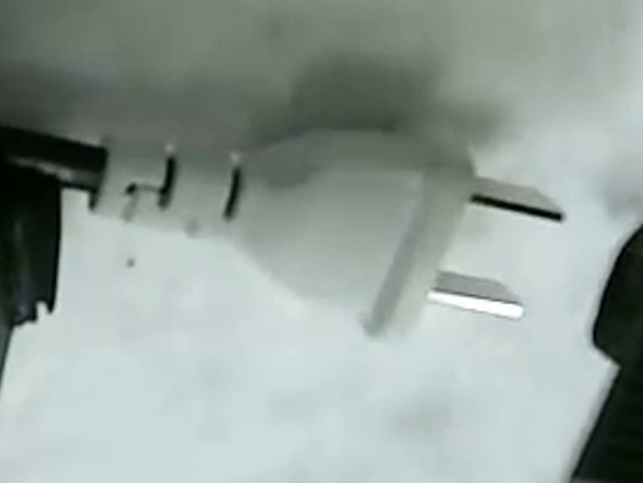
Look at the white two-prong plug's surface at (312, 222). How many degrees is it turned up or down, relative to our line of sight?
29° down
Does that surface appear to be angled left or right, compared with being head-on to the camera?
Right
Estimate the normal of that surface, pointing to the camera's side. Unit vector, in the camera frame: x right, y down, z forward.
(0.25, 0.48, -0.84)
